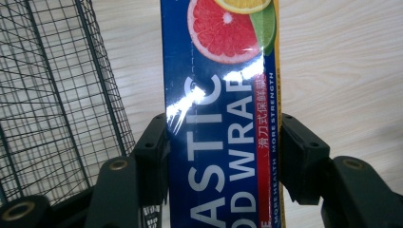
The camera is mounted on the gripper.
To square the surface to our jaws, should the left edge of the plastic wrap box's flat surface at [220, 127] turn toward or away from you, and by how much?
Turn it 1° toward me.
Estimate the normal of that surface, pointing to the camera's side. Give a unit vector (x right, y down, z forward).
x=-0.01, y=-0.02, z=-1.00
